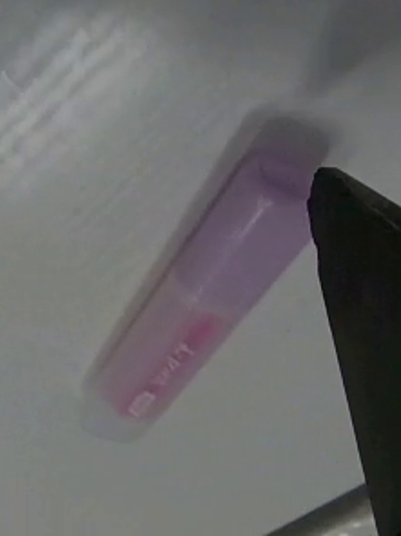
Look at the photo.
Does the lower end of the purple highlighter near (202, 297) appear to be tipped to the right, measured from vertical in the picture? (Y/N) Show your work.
Ends: lower (98, 439); upper (299, 165)
Result: N
